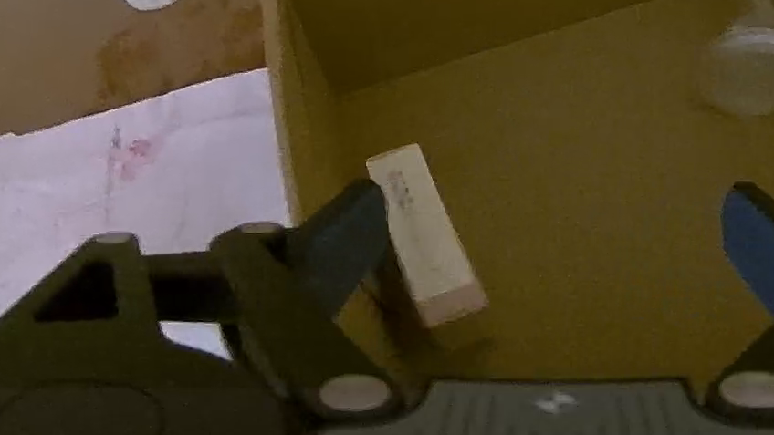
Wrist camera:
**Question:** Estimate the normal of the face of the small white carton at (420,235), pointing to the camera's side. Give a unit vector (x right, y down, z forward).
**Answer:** (-0.18, -0.45, -0.87)

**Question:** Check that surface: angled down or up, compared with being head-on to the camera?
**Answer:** up

